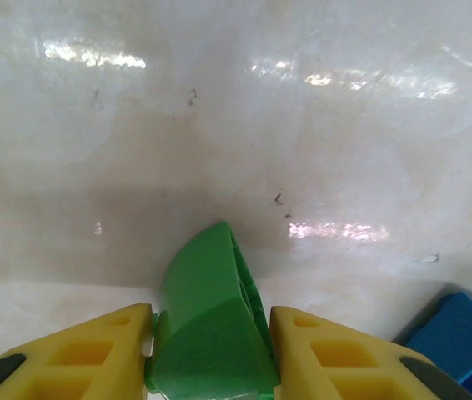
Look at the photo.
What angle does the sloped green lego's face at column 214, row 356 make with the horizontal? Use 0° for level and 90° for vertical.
12°.
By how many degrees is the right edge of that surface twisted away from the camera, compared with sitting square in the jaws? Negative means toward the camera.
0
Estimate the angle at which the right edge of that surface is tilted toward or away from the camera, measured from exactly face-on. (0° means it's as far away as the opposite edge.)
0°.
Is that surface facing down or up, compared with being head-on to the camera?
Down.
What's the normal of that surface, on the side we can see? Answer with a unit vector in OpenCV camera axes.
x=0.06, y=0.24, z=-0.97
